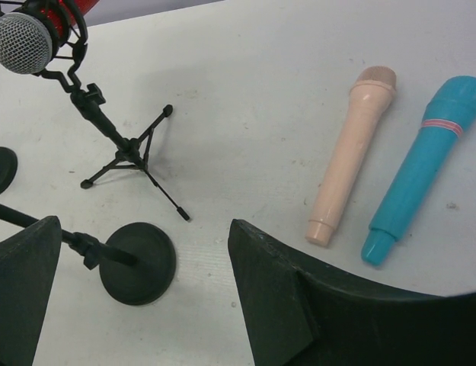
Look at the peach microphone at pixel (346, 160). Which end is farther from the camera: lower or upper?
Upper

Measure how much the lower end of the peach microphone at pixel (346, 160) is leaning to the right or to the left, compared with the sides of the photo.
21 degrees left

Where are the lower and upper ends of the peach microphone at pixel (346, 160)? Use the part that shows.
(314, 244) and (381, 66)

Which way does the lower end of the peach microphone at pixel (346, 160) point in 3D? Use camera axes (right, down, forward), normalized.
[-0.37, 0.90, -0.23]

